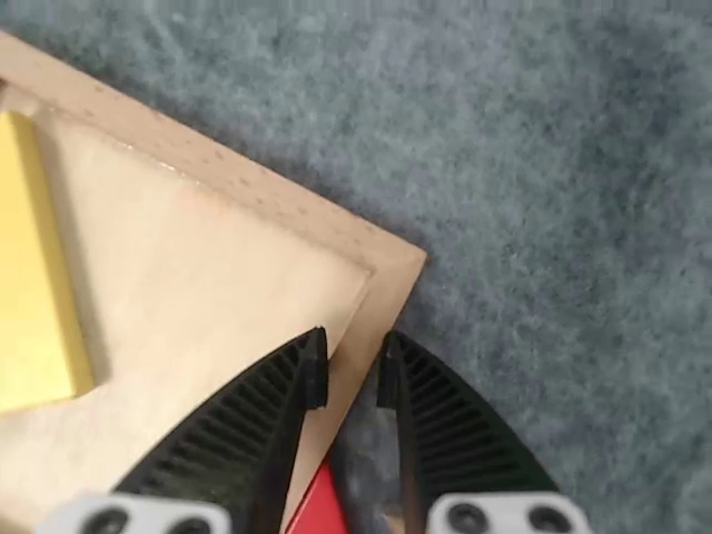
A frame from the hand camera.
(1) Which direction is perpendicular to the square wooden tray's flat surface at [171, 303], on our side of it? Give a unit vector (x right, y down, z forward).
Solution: (0.03, 0.07, -1.00)
